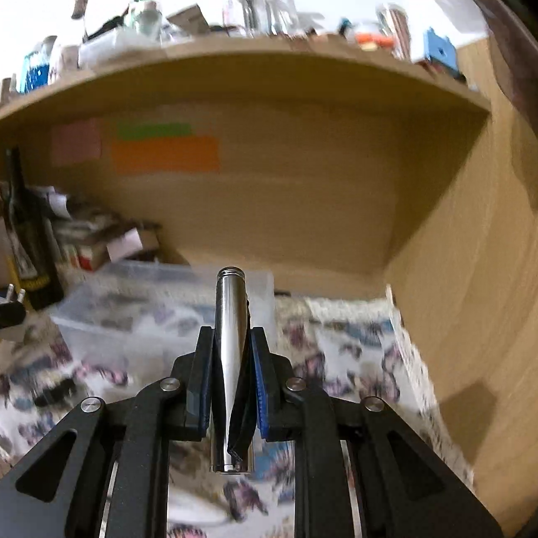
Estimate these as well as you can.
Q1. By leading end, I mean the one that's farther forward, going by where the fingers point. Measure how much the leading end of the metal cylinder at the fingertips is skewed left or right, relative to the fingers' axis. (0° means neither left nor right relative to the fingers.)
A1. 4 degrees right

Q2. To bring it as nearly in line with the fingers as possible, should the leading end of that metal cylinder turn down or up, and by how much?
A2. turn it 32 degrees down

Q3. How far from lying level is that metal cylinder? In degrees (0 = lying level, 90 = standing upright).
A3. 18 degrees

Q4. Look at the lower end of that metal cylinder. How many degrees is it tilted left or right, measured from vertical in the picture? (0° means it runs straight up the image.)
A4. 3 degrees left

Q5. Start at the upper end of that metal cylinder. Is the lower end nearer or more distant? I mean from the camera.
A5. nearer

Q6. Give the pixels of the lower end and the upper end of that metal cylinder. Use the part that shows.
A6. [223, 472] and [235, 267]

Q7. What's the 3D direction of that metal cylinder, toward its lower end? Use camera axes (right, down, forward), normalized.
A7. (0.05, 0.72, -0.69)

